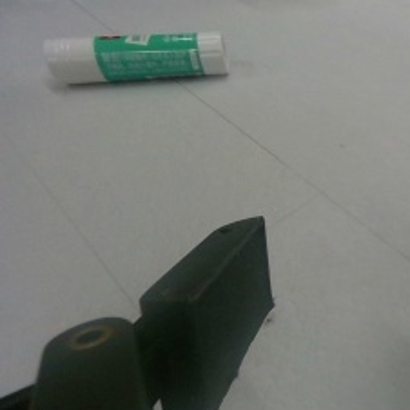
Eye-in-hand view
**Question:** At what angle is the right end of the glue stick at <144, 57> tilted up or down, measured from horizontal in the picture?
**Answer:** 2° up.

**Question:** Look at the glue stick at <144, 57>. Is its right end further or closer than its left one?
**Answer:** Closer.

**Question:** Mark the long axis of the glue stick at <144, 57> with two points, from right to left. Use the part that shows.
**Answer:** <225, 54> and <47, 60>

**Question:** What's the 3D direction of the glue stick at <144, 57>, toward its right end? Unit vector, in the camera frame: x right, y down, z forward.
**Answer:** x=0.98, y=-0.13, z=-0.18

